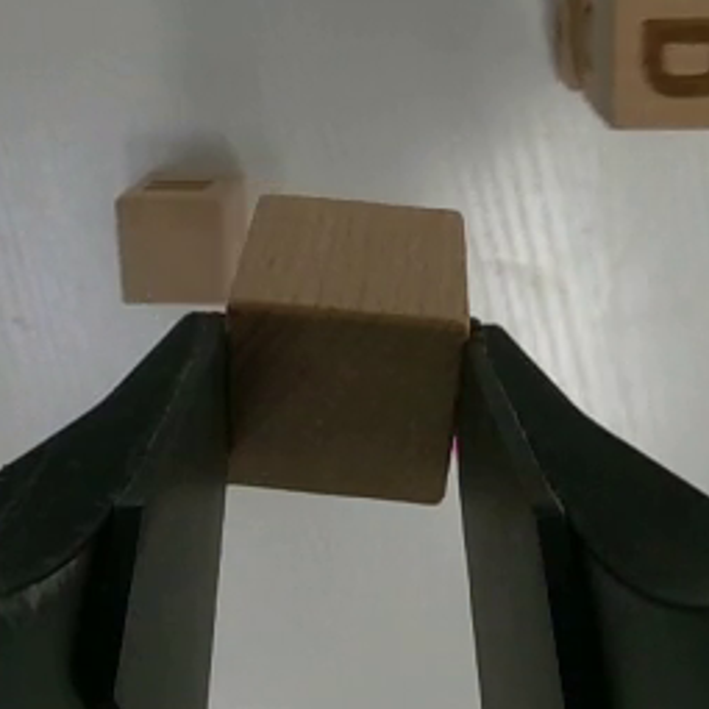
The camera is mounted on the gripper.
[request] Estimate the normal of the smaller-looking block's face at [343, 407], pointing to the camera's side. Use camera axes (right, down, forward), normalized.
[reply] (-0.07, 0.58, -0.81)
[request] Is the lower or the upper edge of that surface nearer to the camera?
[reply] The upper edge
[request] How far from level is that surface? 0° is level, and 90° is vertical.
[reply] 15 degrees
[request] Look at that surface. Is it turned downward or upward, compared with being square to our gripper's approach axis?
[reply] Upward
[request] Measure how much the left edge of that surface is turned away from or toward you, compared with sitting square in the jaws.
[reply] 5 degrees away from me
